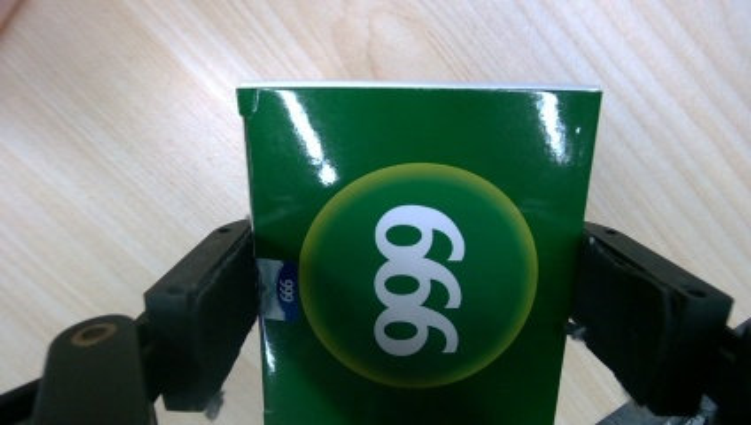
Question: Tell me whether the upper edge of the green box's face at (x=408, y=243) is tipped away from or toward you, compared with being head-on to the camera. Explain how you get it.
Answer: Normal (right, down, forward): x=-0.04, y=0.22, z=-0.97
Result: toward

